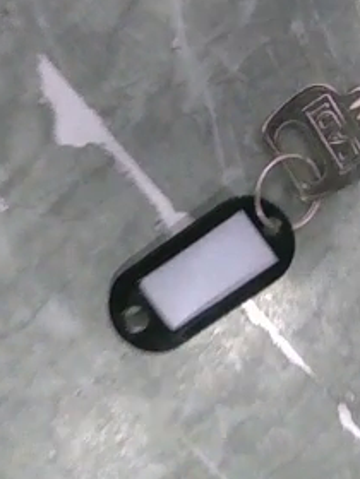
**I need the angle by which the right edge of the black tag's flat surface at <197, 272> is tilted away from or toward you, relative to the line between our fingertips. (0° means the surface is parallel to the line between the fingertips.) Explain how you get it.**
Normal (right, down, forward): (0.07, 0.30, -0.95)
Line between the fingertips: (1.00, 0.01, -0.01)
Result: 5° away

